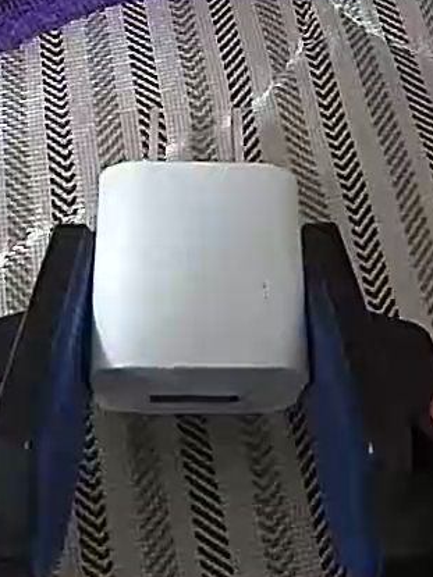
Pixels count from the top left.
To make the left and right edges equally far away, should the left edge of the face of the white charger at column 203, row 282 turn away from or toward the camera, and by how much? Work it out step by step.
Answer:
Normal (right, down, forward): (0.05, -0.28, -0.96)
Result: Turn it 2° away from the camera
